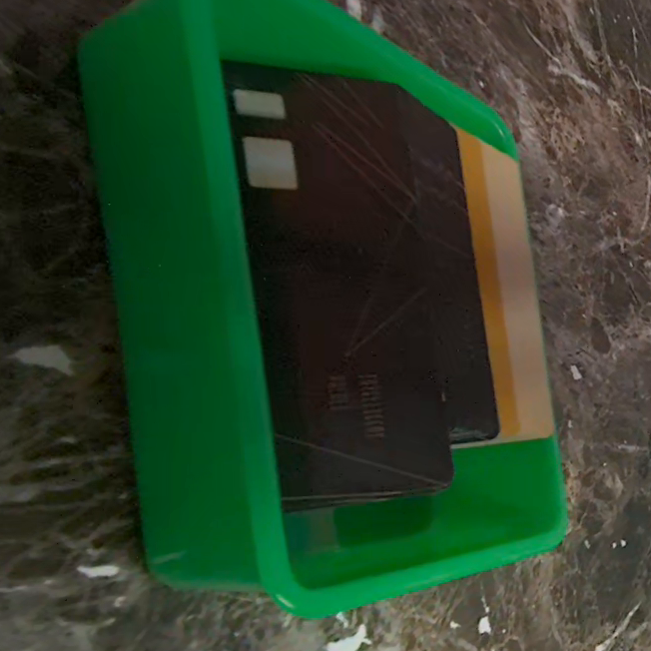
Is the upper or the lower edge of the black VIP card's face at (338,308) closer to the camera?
The lower edge.
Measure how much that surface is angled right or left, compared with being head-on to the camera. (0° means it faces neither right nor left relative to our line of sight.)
4° left.
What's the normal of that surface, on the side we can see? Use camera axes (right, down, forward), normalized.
(-0.09, -0.22, -0.97)
